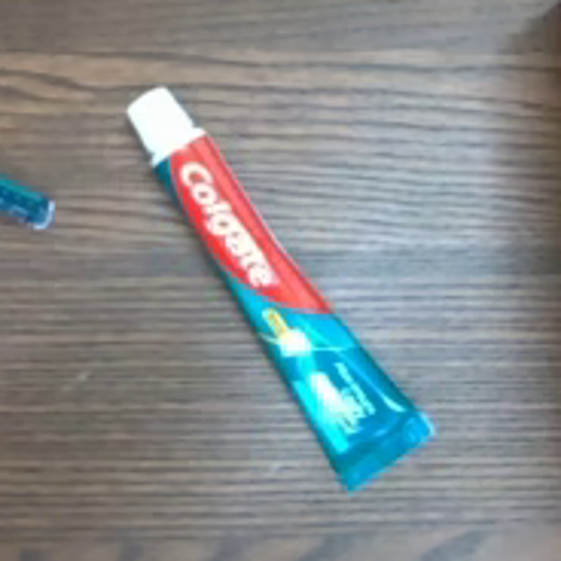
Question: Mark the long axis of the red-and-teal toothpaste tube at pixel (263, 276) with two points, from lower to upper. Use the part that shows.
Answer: (391, 467) and (143, 94)

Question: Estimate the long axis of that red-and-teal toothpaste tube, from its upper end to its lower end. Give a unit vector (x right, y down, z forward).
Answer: x=0.56, y=0.82, z=0.07

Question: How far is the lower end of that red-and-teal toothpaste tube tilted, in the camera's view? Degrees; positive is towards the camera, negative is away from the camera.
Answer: -3

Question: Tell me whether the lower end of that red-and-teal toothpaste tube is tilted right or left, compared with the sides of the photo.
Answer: Right

